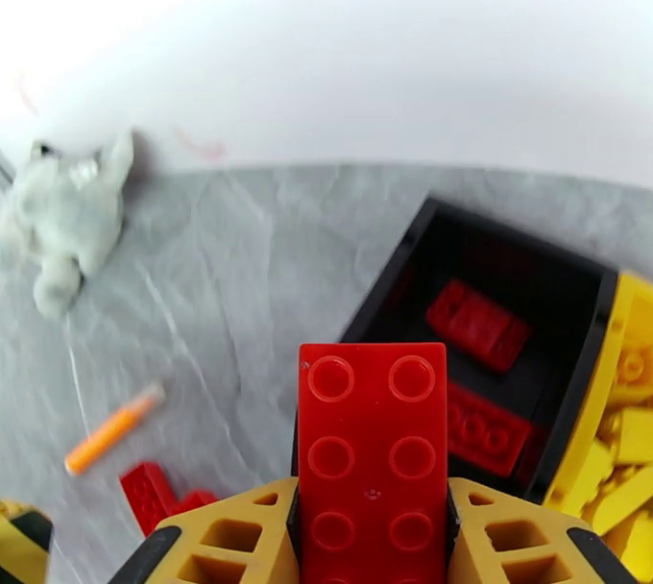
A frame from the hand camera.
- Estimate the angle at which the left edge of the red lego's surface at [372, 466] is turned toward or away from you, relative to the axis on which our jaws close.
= 4 deg away.
